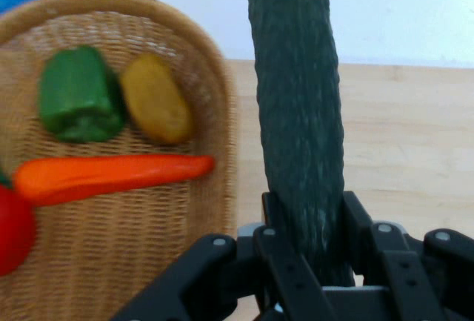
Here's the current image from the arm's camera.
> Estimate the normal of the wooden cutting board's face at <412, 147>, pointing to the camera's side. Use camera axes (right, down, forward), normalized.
x=0.00, y=-0.40, z=-0.92
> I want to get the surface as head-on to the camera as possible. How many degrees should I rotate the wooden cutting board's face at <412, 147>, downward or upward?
Turn it downward by 27 degrees.
